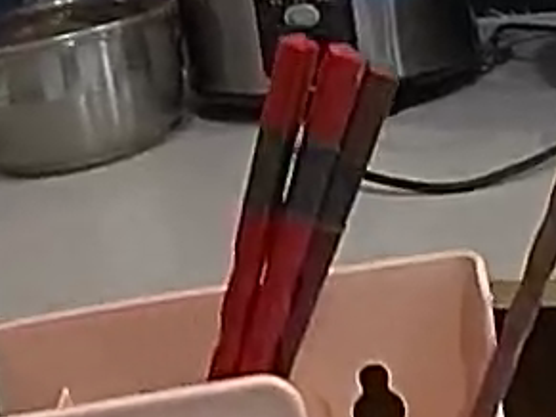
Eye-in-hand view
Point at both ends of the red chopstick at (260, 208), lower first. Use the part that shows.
(221, 381) and (300, 36)

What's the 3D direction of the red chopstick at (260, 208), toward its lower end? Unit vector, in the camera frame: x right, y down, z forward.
[-0.21, 0.90, 0.38]

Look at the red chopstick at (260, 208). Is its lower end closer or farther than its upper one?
farther

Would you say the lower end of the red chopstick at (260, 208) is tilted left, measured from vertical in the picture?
yep

